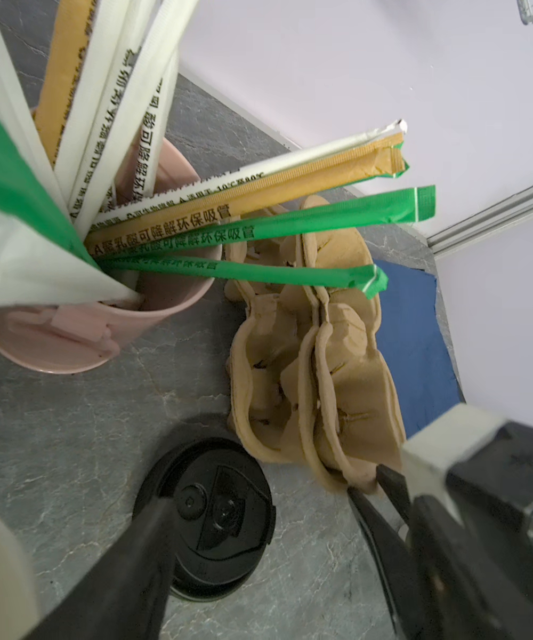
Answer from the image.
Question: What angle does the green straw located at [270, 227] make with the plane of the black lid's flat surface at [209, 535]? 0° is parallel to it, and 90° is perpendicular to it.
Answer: 50°.

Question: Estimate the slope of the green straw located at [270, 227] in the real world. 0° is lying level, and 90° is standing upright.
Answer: 59°.

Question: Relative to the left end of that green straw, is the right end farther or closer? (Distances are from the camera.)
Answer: Closer.

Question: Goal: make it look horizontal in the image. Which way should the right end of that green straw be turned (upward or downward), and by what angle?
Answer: Turn it downward by 9°.

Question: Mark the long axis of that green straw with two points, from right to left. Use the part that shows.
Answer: [435, 201] and [103, 253]

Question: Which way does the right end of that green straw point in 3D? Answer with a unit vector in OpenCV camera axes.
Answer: [0.94, -0.07, -0.34]

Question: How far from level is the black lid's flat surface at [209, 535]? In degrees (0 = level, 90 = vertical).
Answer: 10°.

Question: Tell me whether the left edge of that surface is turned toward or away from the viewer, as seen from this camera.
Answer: Toward the viewer.

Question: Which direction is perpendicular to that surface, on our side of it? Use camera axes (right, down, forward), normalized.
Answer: [0.51, -0.41, -0.76]

